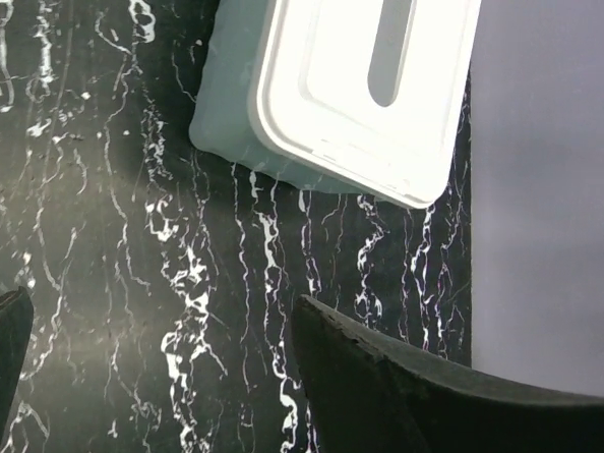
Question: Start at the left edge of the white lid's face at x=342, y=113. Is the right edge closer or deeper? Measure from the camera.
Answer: deeper

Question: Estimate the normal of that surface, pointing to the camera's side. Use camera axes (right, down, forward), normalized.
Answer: [0.68, 0.03, -0.73]

